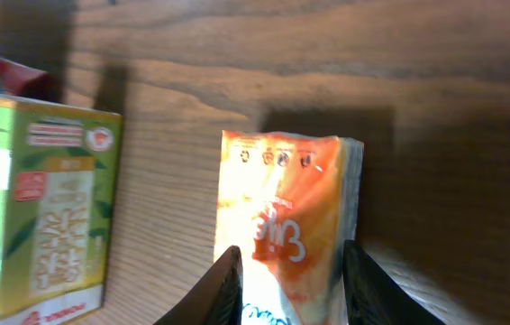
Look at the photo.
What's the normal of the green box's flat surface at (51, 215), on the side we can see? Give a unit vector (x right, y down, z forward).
x=0.82, y=0.20, z=-0.54
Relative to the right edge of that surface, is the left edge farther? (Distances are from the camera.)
No.
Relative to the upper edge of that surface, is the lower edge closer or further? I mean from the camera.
Further.
